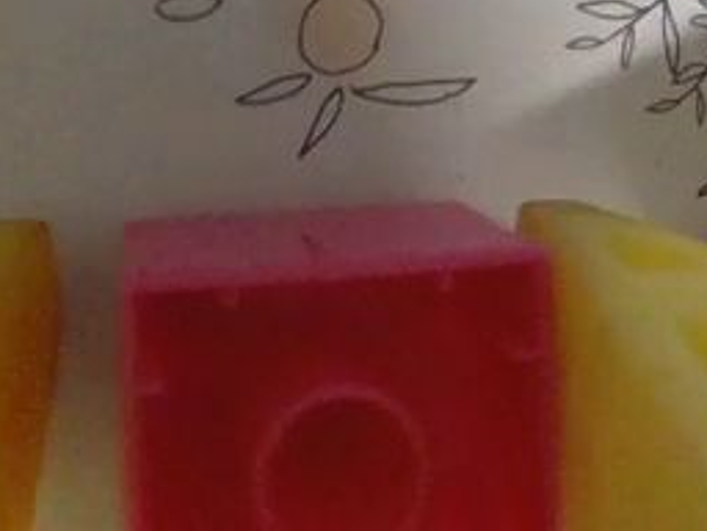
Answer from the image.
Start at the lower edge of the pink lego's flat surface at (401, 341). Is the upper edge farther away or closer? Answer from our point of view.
Closer
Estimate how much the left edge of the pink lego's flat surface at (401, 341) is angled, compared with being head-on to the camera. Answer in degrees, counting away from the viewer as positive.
-14
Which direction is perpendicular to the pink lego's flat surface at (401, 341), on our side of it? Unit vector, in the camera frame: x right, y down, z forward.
[0.19, 0.31, -0.93]
